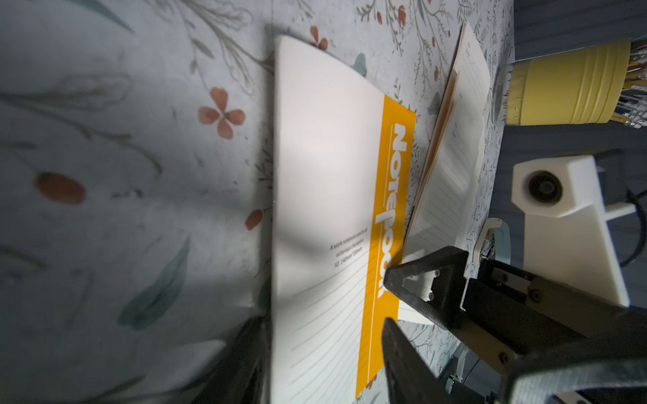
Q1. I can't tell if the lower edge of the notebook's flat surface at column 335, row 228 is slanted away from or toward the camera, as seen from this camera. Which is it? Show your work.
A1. Normal (right, down, forward): x=0.75, y=0.14, z=-0.65
Result: away

